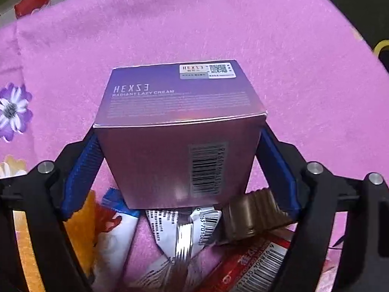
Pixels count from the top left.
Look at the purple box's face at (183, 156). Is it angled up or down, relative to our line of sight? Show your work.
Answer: Normal (right, down, forward): (0.10, 0.73, -0.68)
Result: down
